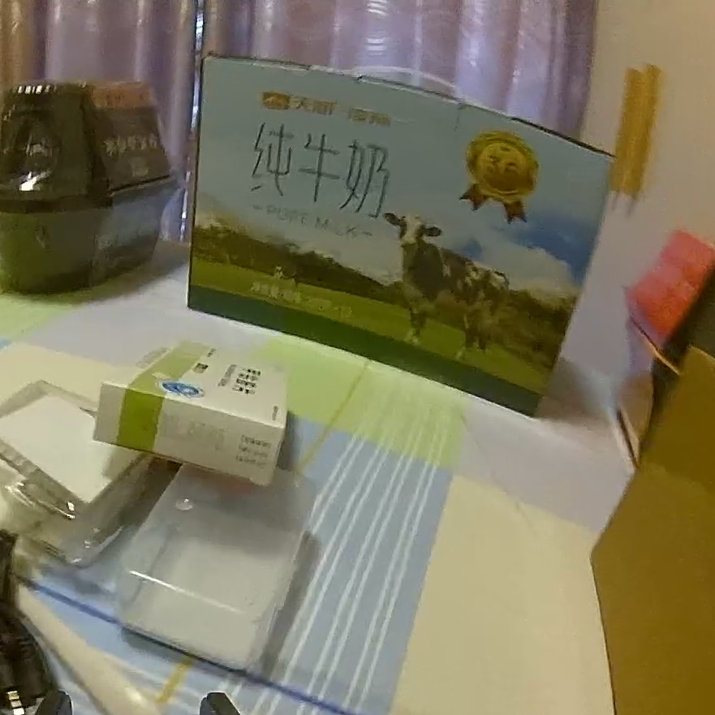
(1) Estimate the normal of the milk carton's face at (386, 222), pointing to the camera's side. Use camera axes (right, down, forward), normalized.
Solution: x=-0.17, y=0.36, z=-0.92
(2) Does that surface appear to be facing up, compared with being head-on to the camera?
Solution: no
